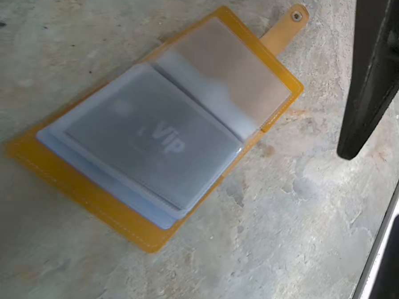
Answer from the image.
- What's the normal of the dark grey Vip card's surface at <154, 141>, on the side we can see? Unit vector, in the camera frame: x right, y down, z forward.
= (0.09, -0.14, -0.99)
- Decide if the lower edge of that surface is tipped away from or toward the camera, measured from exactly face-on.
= toward
